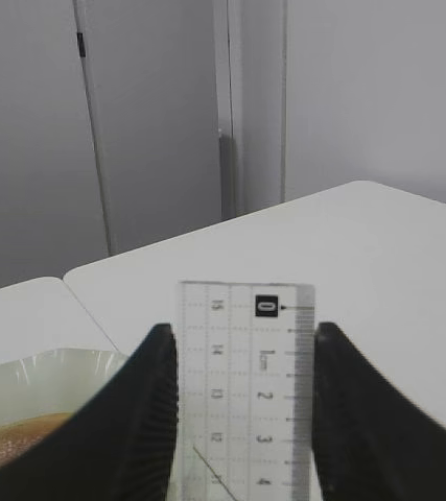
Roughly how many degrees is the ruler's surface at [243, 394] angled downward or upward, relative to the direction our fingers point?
Up by 20 degrees

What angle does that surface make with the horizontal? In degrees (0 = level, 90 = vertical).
71 degrees

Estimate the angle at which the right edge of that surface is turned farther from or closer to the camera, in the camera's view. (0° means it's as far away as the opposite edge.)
Closer by 10 degrees

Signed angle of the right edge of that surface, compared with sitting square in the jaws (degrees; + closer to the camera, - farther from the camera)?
11

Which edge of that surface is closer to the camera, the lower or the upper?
Upper

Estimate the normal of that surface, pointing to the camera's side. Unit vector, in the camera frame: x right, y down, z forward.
(-0.20, 0.12, -0.97)

